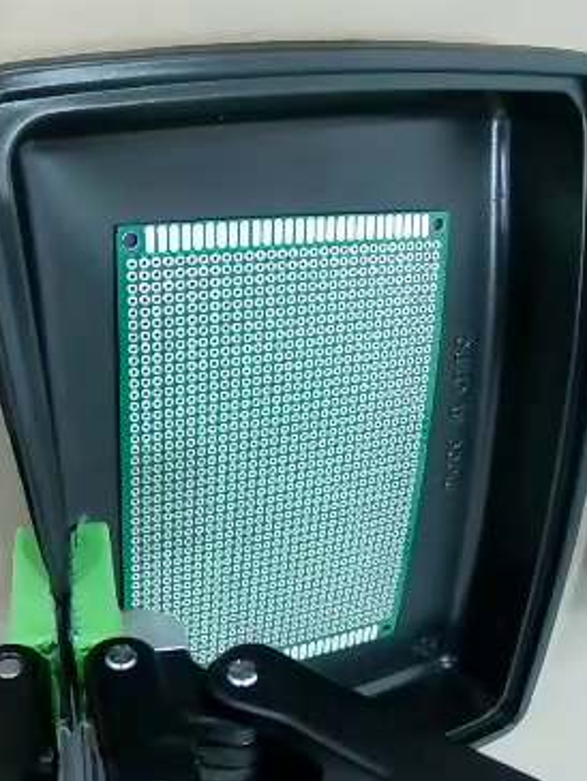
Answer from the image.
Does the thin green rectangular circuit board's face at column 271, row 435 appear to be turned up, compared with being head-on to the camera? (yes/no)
no

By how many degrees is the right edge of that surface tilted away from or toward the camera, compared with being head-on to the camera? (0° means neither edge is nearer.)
26° away

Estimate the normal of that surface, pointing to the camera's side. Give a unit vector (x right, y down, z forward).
(0.43, 0.36, -0.83)

